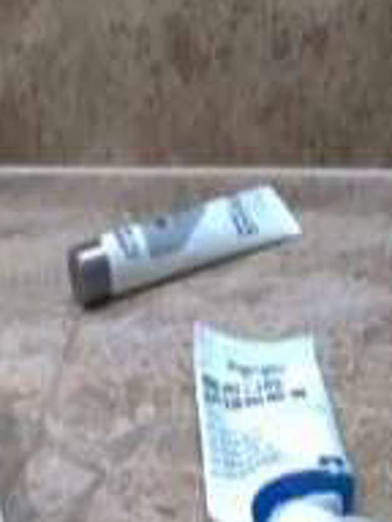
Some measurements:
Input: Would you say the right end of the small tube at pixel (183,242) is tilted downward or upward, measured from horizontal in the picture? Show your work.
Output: Ends: right (297,208); left (69,276)
Result: upward
